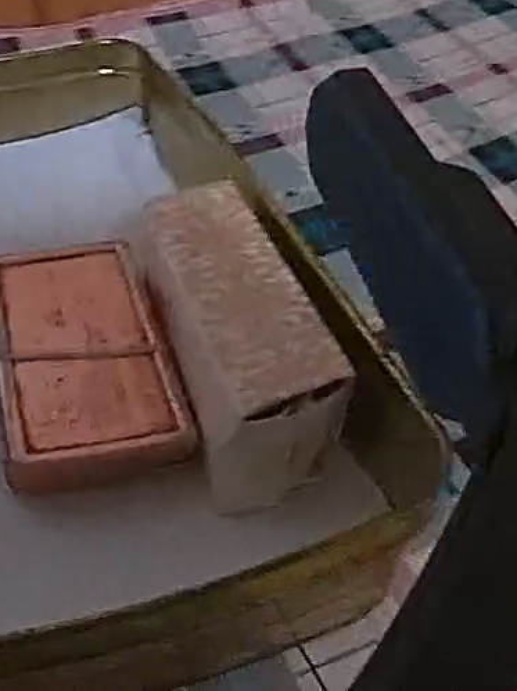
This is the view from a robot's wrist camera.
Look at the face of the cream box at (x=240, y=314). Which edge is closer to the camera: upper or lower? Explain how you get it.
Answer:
Normal (right, down, forward): [0.01, -0.66, -0.75]
Result: lower
